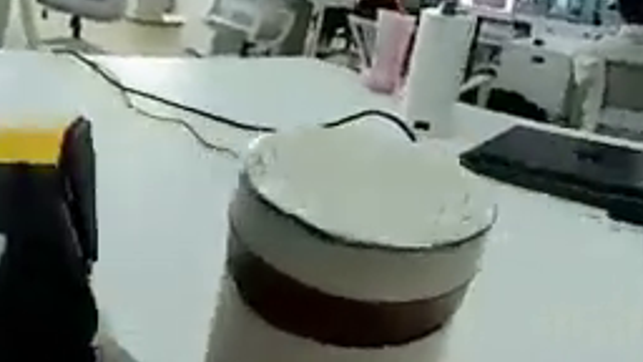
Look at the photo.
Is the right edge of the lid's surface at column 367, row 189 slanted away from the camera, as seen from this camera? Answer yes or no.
yes
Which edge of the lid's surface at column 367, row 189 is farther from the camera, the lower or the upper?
upper
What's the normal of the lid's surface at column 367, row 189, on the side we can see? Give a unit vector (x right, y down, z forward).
x=0.19, y=-0.85, z=-0.49
